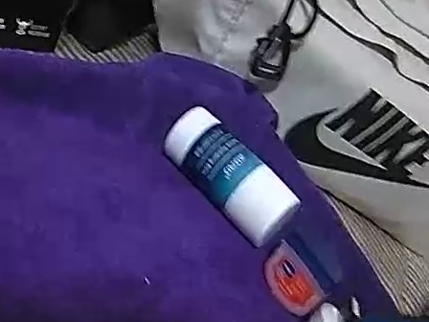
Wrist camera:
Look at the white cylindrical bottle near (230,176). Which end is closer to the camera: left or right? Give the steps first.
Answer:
Ends: left (175,124); right (283,230)
Axis, right to left (right, down, forward): x=-0.72, y=-0.65, z=0.26
Result: The right end.
